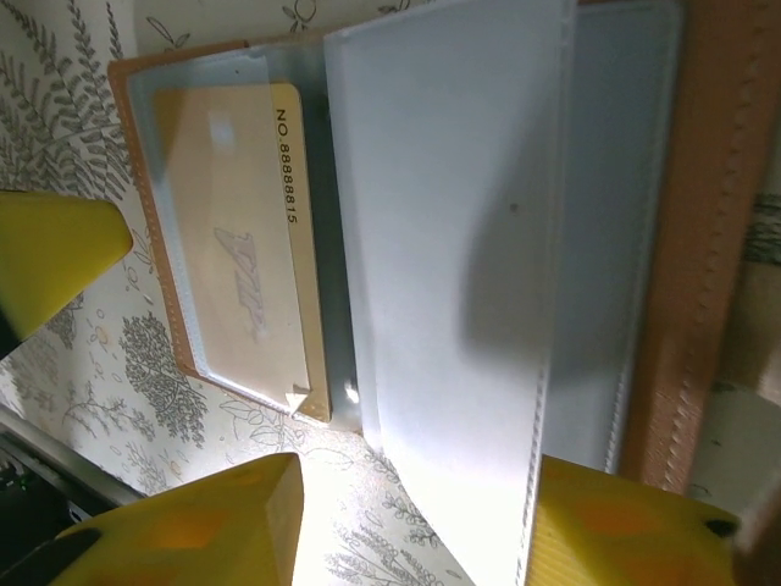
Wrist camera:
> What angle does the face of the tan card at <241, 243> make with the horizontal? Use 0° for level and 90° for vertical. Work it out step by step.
Normal (right, down, forward): [-0.57, 0.33, -0.75]
Up: [-0.55, 0.34, -0.76]
Result: 2°
